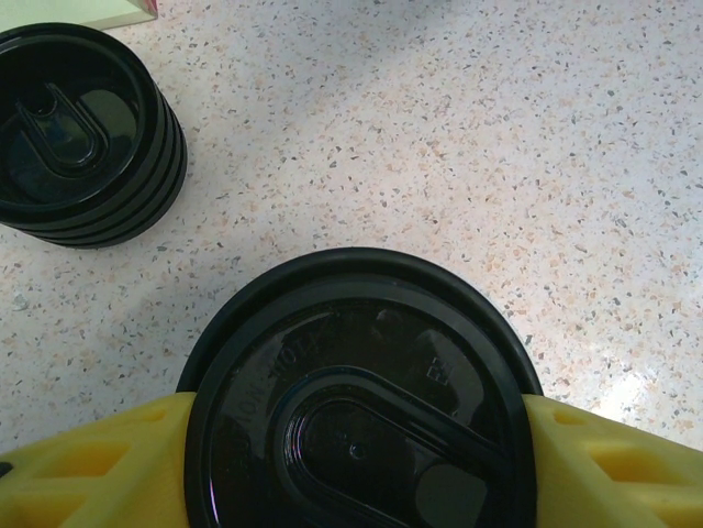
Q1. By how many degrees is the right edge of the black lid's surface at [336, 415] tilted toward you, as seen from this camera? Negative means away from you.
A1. 0

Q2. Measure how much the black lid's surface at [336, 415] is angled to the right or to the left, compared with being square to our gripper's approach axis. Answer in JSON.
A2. {"direction": "right", "degrees": 4}

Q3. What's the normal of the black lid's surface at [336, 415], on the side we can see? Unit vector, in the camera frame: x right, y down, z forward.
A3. [0.03, -0.24, -0.97]

